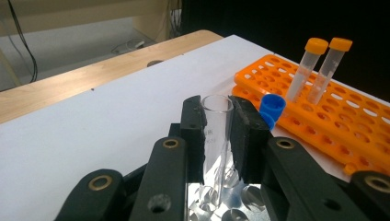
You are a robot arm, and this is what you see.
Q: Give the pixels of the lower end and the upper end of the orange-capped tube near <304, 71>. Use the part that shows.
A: <289, 100> and <320, 38>
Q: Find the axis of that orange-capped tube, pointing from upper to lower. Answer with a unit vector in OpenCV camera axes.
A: (-0.08, 0.75, 0.66)
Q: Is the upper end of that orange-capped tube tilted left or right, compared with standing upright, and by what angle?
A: 2 degrees left
